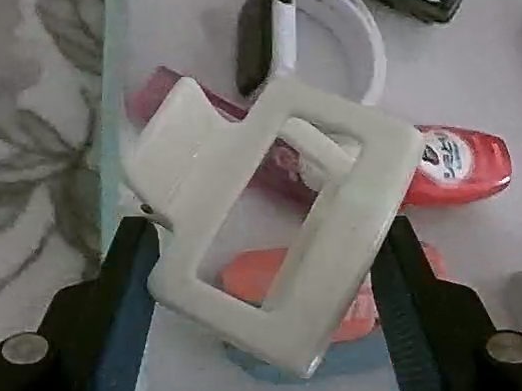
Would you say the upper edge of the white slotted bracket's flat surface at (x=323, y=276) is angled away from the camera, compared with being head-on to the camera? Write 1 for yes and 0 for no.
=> 1
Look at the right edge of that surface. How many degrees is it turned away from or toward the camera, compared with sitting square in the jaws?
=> Toward the camera by 7°
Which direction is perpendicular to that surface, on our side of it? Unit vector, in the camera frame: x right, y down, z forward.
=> x=-0.11, y=-0.38, z=-0.92
